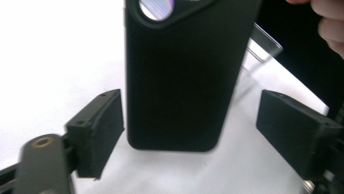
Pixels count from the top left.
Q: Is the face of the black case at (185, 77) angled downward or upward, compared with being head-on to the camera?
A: down
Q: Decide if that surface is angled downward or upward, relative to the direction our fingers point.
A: down
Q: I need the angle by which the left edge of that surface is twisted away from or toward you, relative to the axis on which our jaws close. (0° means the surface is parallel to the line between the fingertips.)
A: 4° toward
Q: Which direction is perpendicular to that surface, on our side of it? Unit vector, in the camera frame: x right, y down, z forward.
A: (0.06, 0.45, -0.89)
